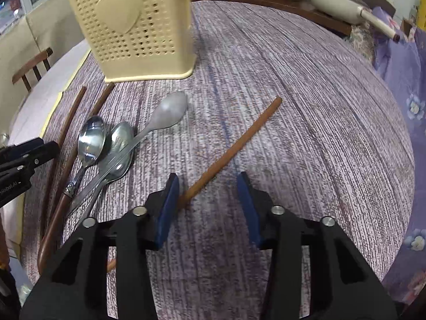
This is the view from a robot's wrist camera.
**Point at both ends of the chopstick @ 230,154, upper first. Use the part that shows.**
281,98 and 176,207

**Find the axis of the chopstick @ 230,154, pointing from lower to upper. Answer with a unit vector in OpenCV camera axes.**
[0.67, -0.66, 0.32]

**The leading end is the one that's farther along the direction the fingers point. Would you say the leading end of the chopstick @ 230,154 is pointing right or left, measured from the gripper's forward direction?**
right

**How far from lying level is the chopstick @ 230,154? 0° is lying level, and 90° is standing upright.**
0°

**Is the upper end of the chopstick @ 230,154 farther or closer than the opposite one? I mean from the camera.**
farther

